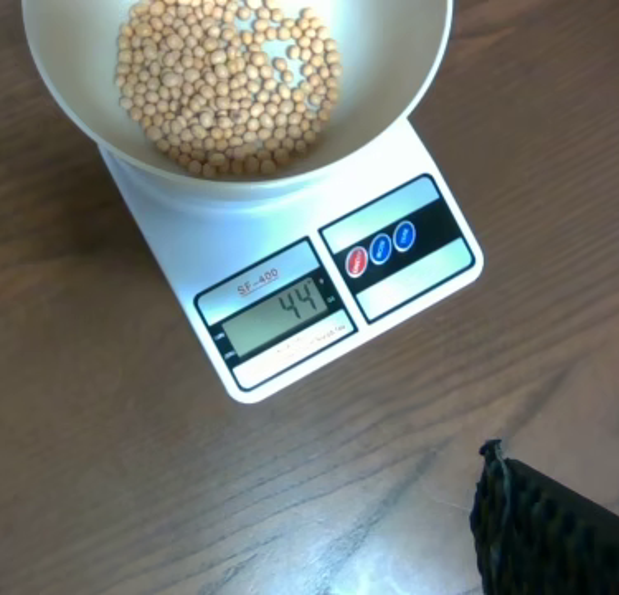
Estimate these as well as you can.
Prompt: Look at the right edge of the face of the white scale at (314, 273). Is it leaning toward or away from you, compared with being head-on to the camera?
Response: Away from me.

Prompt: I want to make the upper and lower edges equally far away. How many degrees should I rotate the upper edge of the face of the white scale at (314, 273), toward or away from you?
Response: Turn it 7° toward me.

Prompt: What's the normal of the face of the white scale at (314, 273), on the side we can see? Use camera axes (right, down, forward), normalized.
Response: (0.19, -0.08, -0.98)

